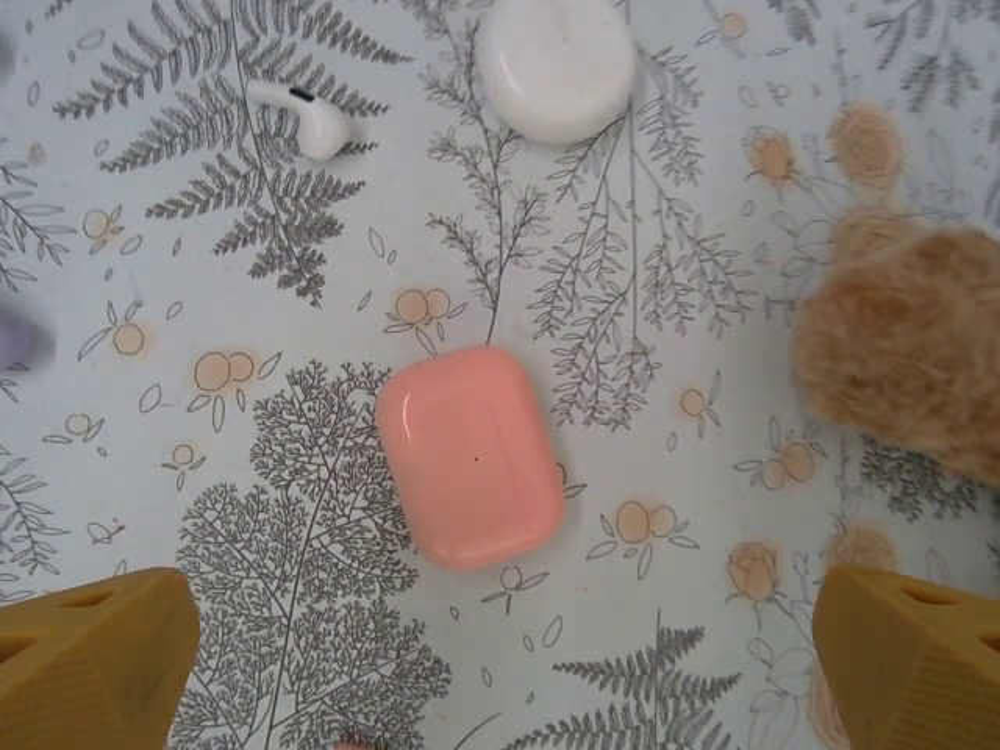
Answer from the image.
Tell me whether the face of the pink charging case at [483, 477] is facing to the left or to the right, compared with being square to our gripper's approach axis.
right
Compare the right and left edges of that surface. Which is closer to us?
left
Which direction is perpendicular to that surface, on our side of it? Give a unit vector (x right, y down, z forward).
(0.17, -0.01, -0.99)
